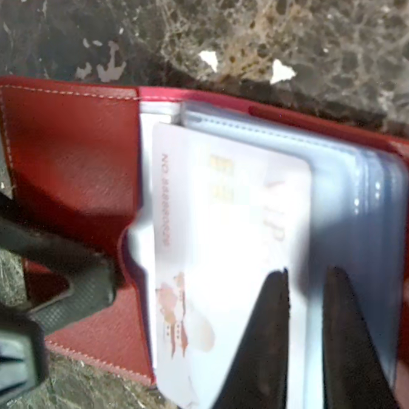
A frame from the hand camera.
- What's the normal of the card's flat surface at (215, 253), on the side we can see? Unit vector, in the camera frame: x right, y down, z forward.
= x=-0.70, y=0.33, z=-0.64
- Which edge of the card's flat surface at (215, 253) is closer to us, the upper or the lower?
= upper
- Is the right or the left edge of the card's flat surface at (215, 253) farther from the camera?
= left
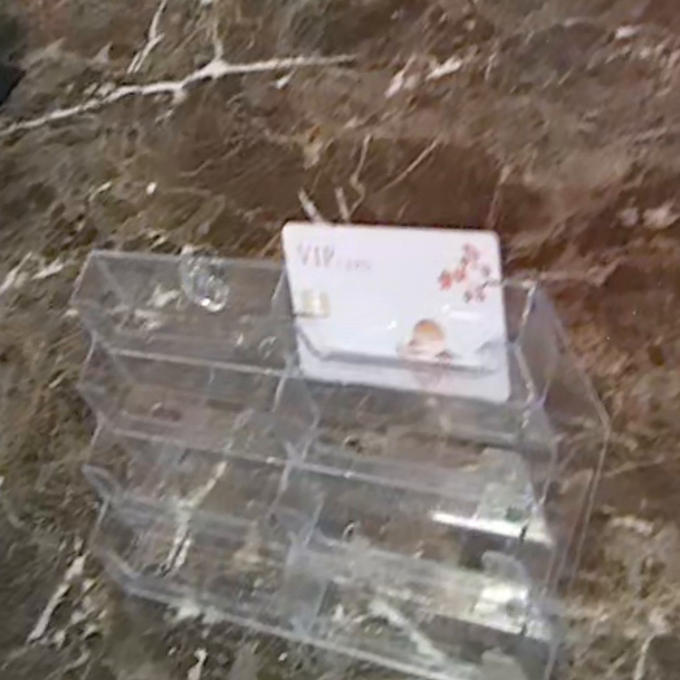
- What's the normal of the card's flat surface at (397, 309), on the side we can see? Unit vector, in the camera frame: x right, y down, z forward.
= x=-0.53, y=0.36, z=-0.77
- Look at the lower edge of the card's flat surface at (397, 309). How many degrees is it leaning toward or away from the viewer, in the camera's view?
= away by 23°
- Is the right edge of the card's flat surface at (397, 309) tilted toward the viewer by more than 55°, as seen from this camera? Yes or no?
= no
